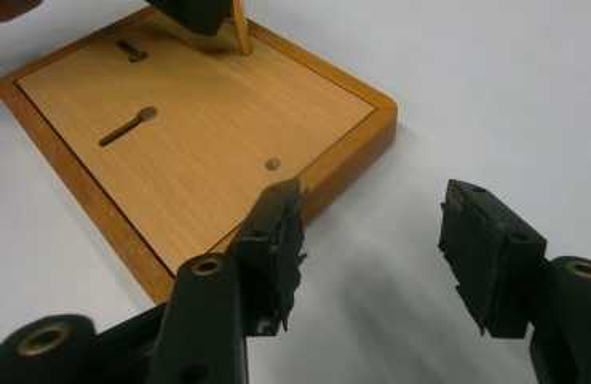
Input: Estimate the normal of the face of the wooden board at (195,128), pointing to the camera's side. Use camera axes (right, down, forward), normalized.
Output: (-0.16, -0.55, -0.82)
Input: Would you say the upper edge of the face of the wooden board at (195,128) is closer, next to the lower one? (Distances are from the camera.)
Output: No
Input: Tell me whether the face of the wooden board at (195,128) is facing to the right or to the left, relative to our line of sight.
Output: Left
